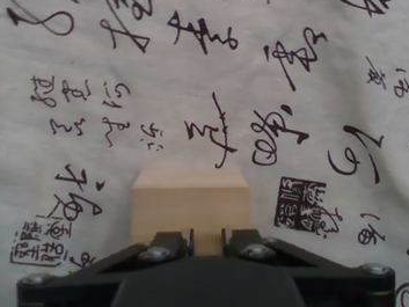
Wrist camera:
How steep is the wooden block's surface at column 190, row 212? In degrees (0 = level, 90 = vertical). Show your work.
Normal (right, down, forward): (0.01, 0.06, -1.00)
Up: (0.03, 0.14, -0.99)
Result: 5°
